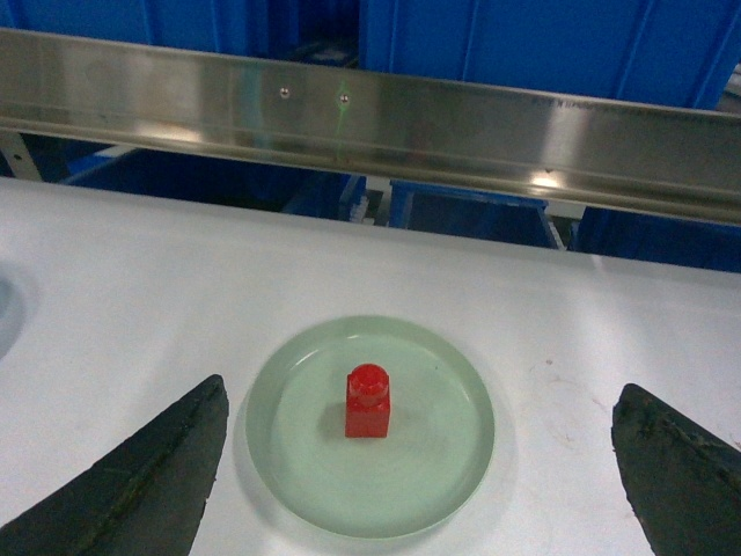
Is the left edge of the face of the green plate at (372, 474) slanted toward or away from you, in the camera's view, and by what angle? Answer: 3 deg toward me
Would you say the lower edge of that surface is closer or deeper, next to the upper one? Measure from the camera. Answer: closer
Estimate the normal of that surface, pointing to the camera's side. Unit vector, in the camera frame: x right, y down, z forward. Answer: (0.05, -0.74, -0.67)
